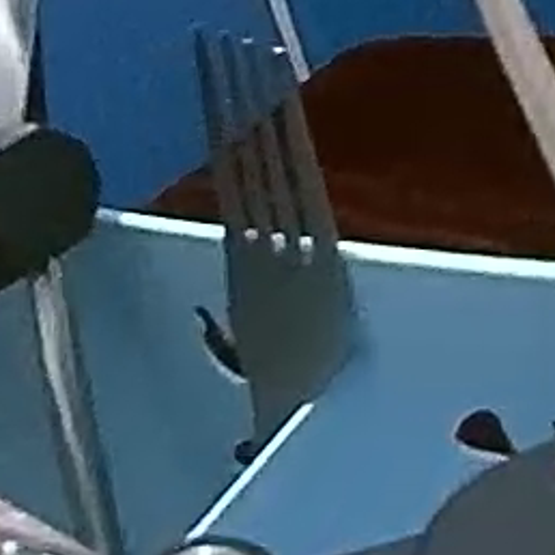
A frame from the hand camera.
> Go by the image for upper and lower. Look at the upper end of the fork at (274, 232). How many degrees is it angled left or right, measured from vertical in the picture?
left by 9°
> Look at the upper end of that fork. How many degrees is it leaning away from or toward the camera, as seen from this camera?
toward by 26°
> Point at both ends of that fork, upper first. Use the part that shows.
(246, 28) and (312, 435)
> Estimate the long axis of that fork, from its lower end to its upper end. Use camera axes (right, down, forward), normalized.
(-0.13, -0.88, -0.46)
